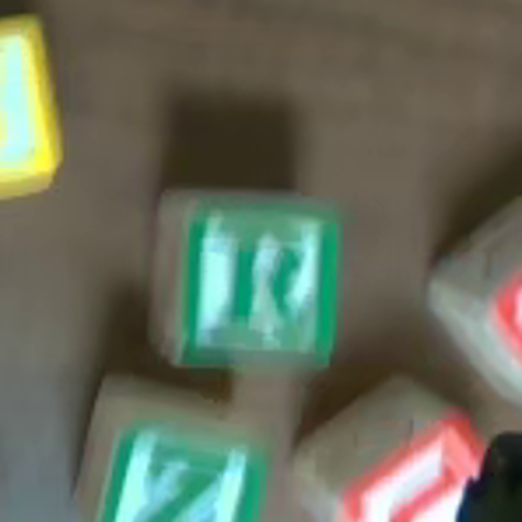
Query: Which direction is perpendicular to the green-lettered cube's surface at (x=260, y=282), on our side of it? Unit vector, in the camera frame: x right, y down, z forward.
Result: (0.27, 0.13, -0.95)
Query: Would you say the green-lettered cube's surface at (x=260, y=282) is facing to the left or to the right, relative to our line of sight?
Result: Right.
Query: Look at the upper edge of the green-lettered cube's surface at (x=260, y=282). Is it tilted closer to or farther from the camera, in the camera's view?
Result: Closer.
